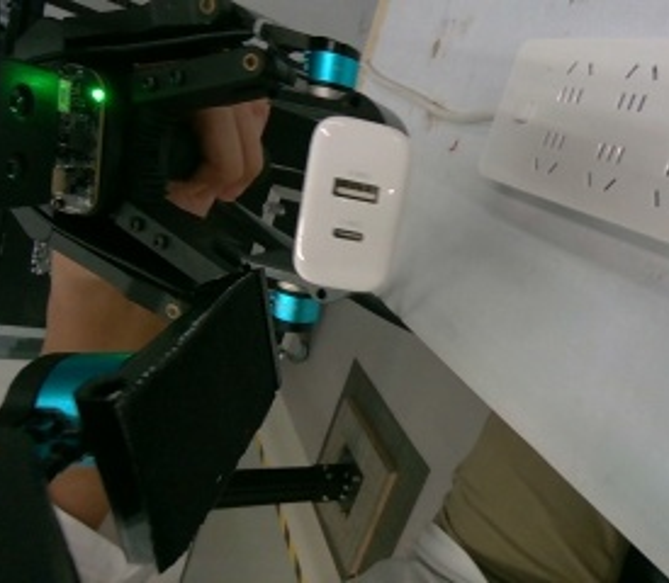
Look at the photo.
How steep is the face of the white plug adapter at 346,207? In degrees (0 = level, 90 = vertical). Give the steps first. Normal (right, down, forward): [-0.11, 0.23, -0.97]
Up: [-0.90, -0.16, -0.39]
Result: 64°.
